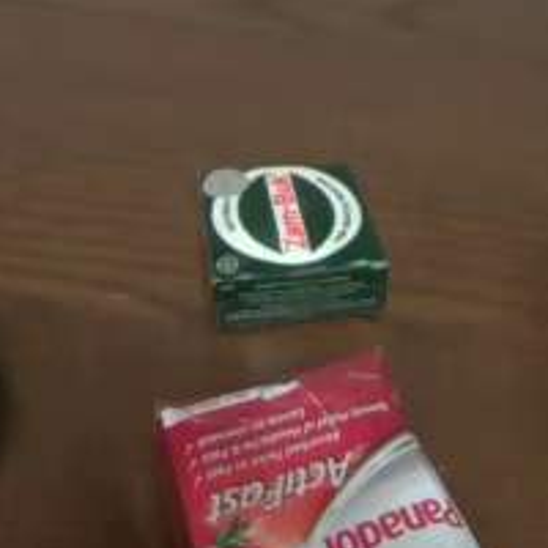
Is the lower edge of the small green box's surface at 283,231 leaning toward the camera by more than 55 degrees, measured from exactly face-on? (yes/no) no
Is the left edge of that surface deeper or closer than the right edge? closer
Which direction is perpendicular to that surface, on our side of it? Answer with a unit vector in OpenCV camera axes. [0.10, -0.62, -0.78]
